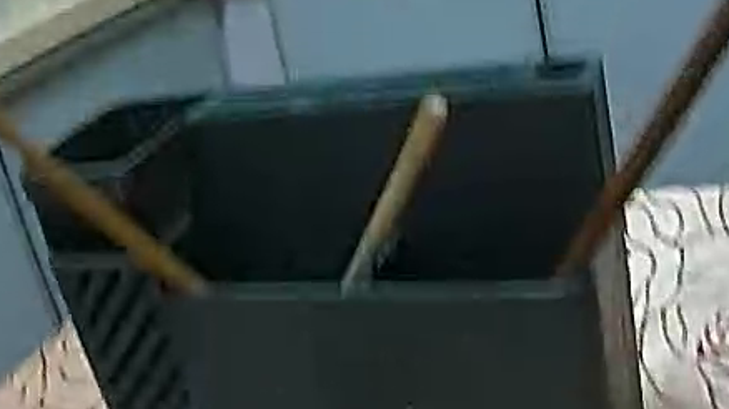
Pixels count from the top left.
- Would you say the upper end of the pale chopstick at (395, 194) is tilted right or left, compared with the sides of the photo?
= Right
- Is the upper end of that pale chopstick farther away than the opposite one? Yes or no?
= No
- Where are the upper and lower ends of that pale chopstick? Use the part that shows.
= (442, 95) and (347, 293)
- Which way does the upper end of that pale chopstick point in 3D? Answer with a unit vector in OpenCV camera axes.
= (0.29, -0.64, -0.71)
